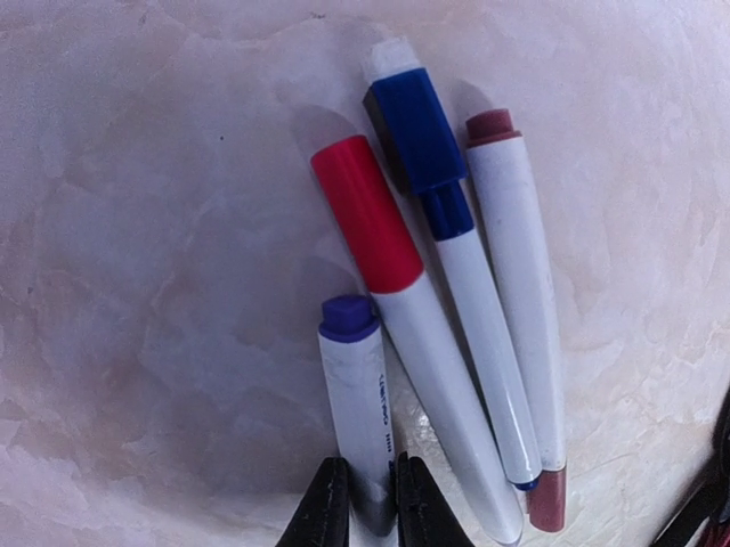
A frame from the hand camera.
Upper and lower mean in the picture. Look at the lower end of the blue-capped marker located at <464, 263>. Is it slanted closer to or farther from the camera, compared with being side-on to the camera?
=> Farther.
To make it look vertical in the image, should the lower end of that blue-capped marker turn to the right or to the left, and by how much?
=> Turn it left by 19°.
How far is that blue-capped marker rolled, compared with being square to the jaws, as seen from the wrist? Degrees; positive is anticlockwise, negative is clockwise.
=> 21
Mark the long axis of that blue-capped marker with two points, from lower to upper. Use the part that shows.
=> <529, 488> and <378, 44>
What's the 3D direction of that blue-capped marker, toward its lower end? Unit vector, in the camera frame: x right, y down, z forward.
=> x=0.38, y=0.89, z=0.26
